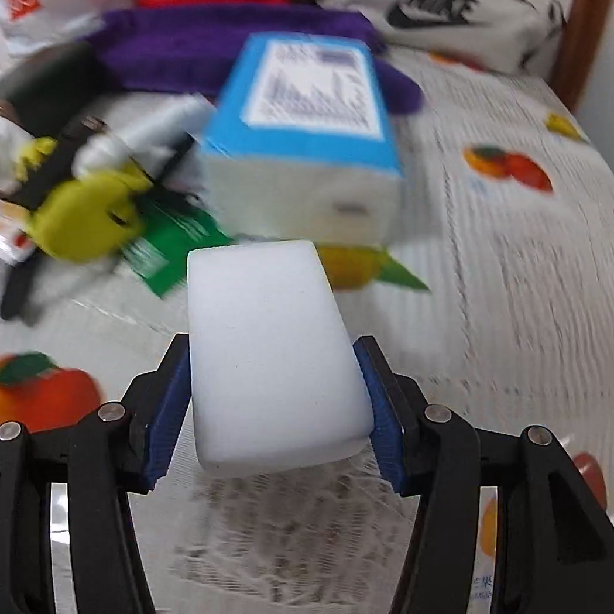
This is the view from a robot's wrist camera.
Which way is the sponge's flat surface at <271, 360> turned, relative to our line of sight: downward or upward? up
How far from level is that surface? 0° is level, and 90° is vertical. 7°
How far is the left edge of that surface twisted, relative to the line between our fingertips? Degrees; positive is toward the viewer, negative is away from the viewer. -2
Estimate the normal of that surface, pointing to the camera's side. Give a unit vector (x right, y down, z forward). (0.03, -0.60, -0.80)
